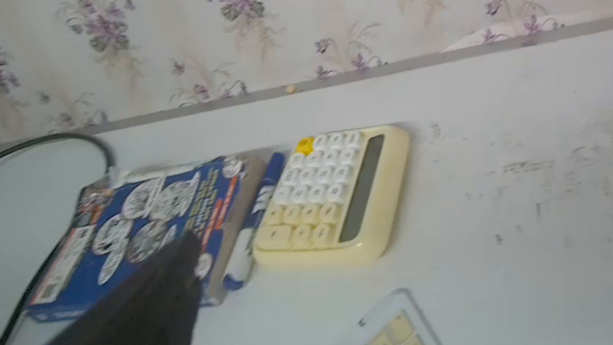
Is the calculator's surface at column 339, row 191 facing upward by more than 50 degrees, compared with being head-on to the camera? No.
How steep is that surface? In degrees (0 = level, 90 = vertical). 2 degrees.
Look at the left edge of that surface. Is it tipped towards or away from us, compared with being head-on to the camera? Away.
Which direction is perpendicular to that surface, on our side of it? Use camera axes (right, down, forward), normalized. (-0.43, -0.60, -0.68)
